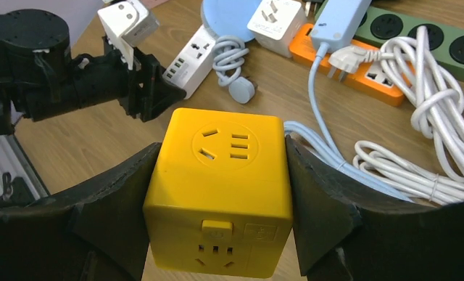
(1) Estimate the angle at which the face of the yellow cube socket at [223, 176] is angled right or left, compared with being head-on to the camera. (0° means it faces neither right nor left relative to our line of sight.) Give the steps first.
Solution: Normal (right, down, forward): [0.07, -0.66, -0.75]
Result: 4 degrees right
